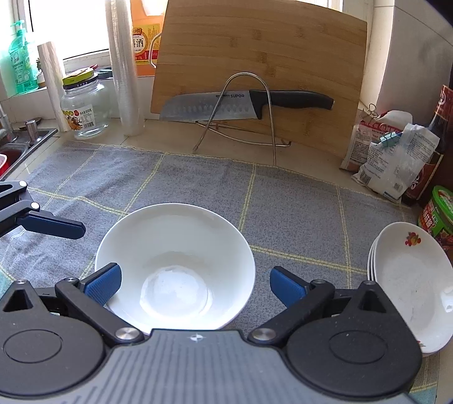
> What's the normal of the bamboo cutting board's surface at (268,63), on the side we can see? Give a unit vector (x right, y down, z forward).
(-0.26, 0.34, -0.91)
